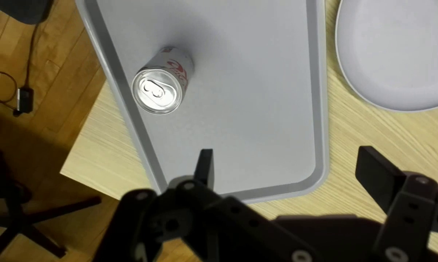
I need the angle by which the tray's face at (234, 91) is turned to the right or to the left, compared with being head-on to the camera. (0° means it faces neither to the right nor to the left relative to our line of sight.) 0°
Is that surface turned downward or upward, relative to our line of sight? downward
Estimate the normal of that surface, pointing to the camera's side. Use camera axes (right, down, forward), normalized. [-0.04, 0.47, -0.88]
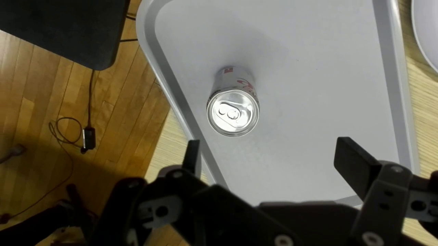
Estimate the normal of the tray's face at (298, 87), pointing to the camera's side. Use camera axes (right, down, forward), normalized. [-0.09, 0.41, -0.91]
